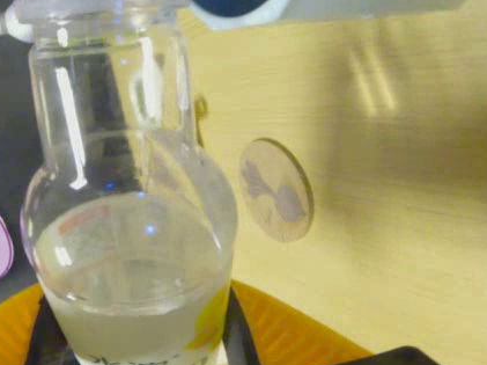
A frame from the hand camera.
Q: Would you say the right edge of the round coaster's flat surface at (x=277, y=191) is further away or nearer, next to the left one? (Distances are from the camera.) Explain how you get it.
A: Normal (right, down, forward): x=-0.80, y=0.32, z=-0.51
Result: Nearer.
